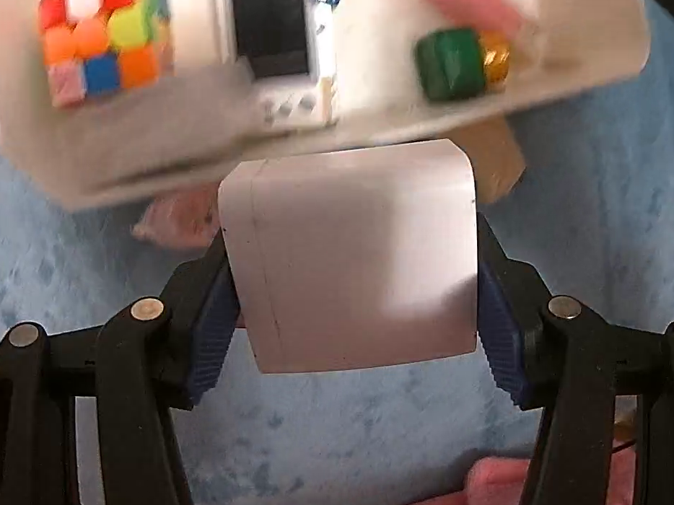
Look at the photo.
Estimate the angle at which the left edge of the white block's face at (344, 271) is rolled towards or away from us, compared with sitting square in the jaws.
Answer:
Towards us by 1 degree.
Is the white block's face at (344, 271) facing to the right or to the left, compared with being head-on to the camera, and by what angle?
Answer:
To the right by 1 degree.
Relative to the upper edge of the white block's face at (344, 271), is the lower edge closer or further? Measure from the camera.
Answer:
Further.
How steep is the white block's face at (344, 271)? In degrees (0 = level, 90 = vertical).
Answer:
12 degrees.
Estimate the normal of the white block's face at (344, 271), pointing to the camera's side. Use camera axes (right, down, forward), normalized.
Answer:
(0.00, 0.41, -0.91)
